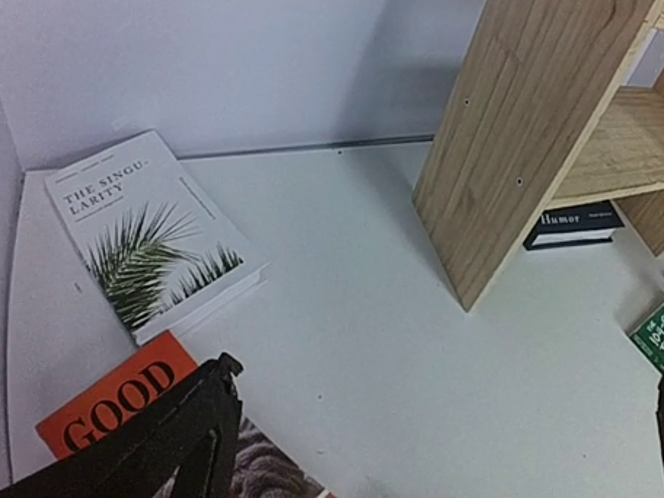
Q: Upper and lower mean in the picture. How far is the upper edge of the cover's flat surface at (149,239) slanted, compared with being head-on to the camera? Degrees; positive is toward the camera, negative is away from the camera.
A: -37
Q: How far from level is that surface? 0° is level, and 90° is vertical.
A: 1°
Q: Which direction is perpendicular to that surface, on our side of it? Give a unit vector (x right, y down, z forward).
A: [0.13, -0.58, -0.80]
